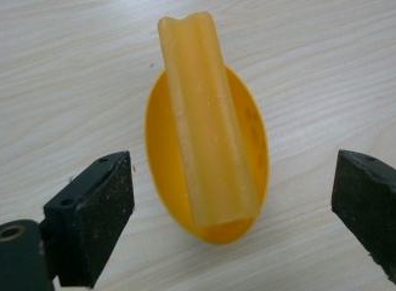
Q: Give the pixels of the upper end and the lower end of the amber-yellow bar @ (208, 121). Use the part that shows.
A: (181, 13) and (234, 222)
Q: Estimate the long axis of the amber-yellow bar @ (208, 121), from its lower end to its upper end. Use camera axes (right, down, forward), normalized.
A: x=-0.23, y=-0.95, z=0.21
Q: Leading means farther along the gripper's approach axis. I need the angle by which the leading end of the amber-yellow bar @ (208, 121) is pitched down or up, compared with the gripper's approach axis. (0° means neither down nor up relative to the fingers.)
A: up by 60°
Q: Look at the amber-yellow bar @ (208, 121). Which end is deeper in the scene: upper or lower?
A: upper
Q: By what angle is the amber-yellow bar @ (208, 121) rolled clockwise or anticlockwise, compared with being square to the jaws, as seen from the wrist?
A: anticlockwise by 16°
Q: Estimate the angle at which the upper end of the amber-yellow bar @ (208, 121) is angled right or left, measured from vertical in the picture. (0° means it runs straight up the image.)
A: left by 14°
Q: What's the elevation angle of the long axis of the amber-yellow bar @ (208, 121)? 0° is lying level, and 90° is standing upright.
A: 6°
